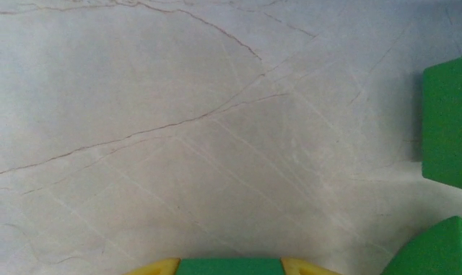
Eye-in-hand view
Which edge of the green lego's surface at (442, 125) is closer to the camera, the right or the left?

right

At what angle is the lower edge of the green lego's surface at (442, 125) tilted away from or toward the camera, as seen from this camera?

4 degrees away

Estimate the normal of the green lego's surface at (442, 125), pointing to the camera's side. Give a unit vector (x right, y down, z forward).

(-1.00, 0.08, 0.01)

